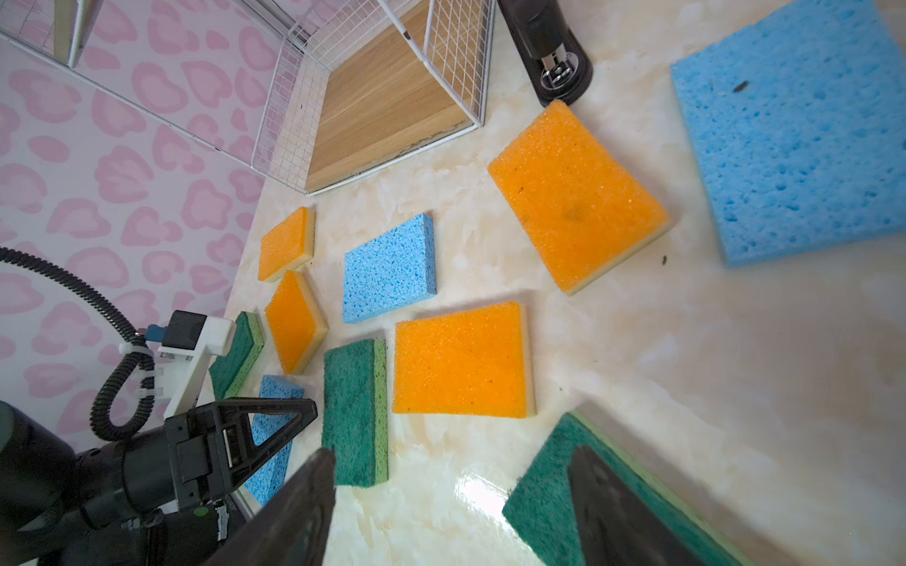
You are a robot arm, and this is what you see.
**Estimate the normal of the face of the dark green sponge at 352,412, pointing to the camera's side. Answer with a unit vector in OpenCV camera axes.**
(-0.58, -0.24, -0.78)

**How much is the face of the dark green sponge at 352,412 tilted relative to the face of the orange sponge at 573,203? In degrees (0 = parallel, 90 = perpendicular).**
1 degree

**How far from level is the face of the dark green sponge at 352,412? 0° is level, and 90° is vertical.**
1 degree

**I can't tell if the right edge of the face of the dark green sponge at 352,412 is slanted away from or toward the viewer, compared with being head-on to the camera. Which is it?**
toward the viewer

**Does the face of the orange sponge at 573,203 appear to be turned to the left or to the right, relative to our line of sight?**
to the left

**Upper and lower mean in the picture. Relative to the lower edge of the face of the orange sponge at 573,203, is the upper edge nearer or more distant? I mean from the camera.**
more distant

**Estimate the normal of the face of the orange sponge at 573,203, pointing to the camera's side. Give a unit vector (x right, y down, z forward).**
(-0.59, -0.22, -0.78)

